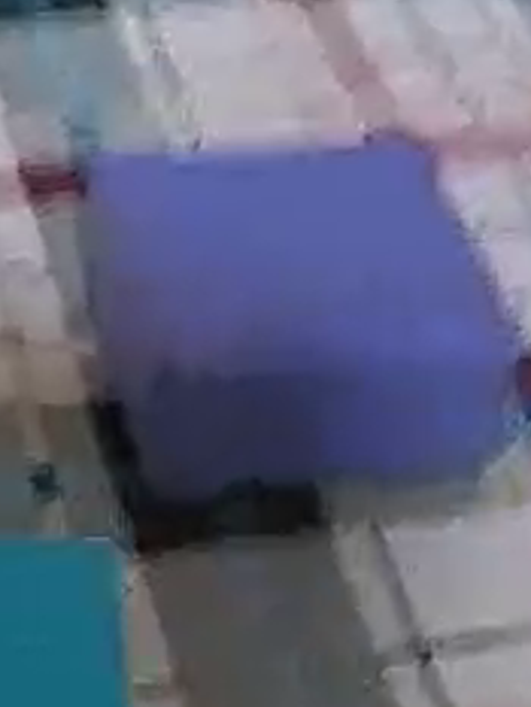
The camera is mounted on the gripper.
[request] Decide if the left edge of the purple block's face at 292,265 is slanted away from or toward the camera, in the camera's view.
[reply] toward the camera
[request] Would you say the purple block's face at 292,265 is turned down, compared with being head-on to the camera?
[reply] no
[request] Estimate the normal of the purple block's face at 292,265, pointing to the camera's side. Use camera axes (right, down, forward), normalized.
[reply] x=0.10, y=-0.75, z=-0.65
